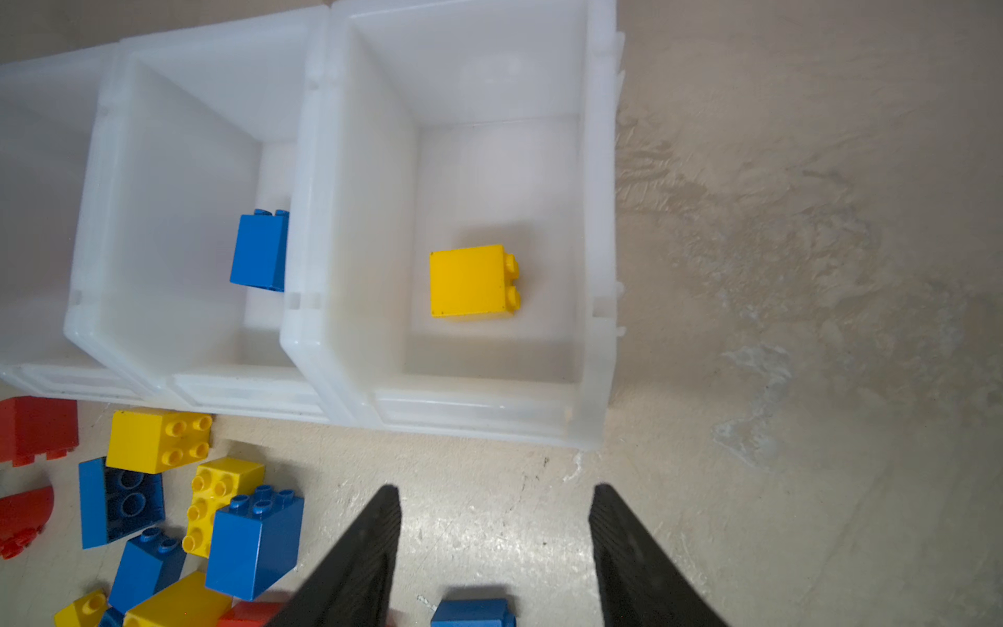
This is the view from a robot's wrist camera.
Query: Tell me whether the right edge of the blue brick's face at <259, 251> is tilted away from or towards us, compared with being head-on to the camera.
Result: towards
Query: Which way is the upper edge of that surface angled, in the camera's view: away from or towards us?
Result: away
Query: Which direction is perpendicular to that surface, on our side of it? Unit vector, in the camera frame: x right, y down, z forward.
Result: x=-0.19, y=-0.10, z=-0.98
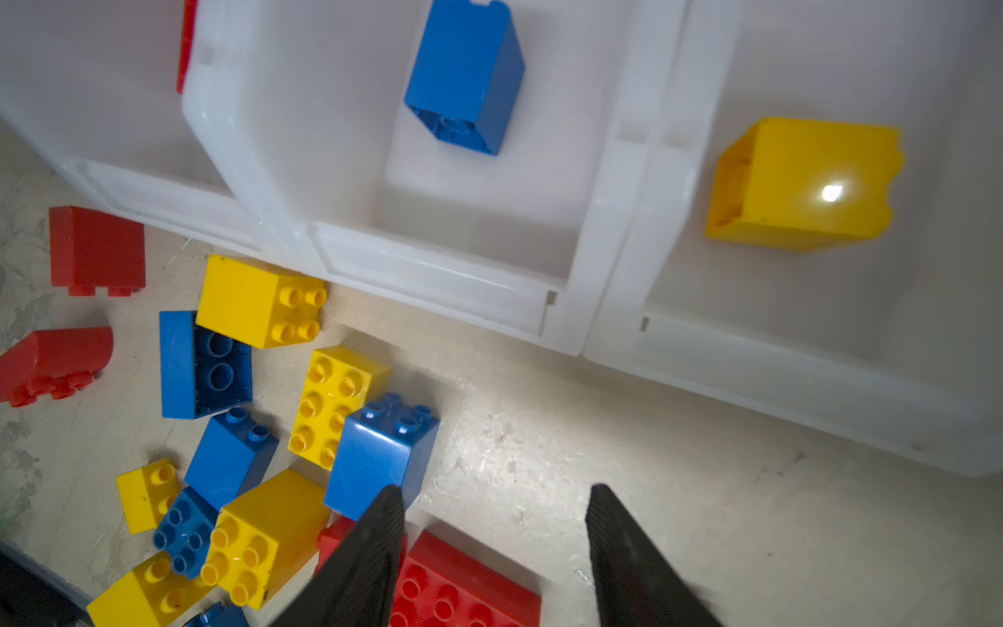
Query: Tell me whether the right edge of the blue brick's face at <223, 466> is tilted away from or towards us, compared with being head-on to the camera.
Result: towards
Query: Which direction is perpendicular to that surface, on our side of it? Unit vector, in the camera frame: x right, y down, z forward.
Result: x=-0.17, y=0.03, z=-0.99
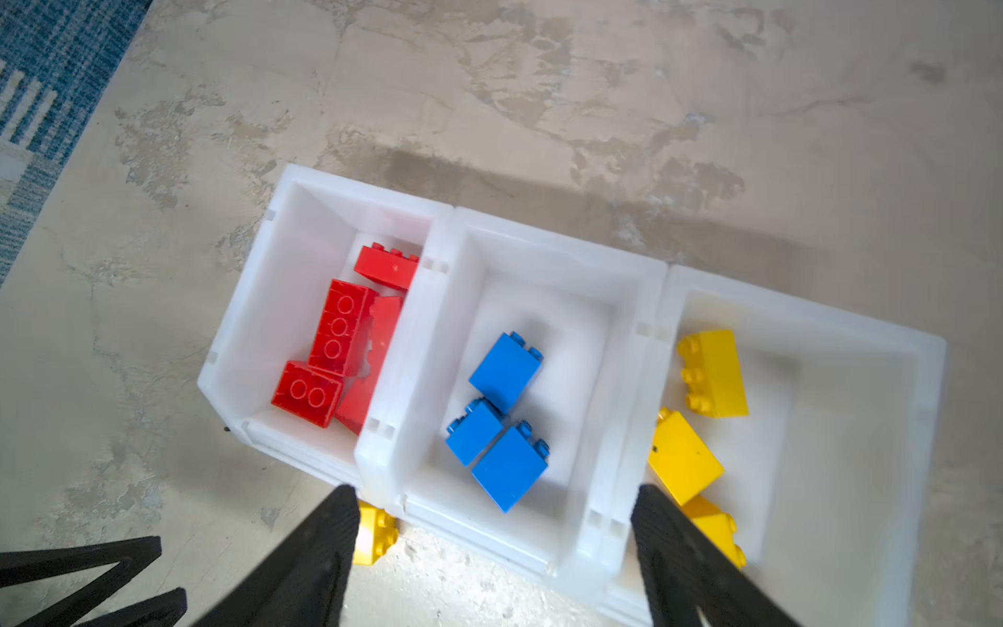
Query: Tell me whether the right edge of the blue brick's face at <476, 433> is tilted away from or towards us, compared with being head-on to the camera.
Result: towards
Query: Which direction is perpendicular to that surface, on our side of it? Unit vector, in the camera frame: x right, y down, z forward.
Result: x=-0.09, y=-0.15, z=-0.98
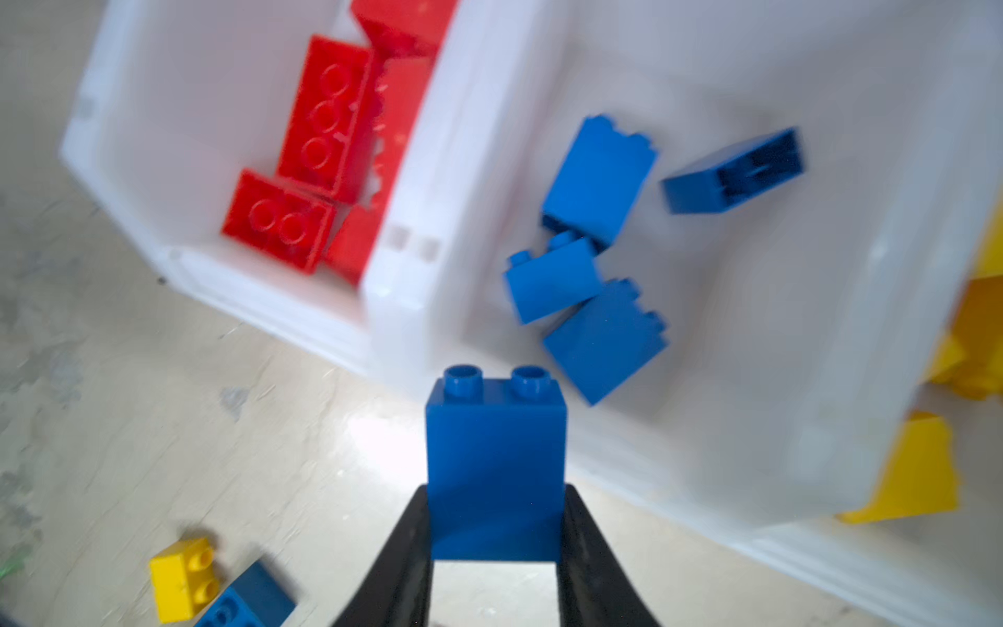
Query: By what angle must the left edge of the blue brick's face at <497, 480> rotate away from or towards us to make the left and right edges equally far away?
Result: turn it towards us by 1°
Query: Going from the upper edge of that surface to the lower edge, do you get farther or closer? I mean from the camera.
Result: farther
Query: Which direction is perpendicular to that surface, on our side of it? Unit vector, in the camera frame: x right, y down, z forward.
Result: x=0.00, y=0.17, z=-0.99
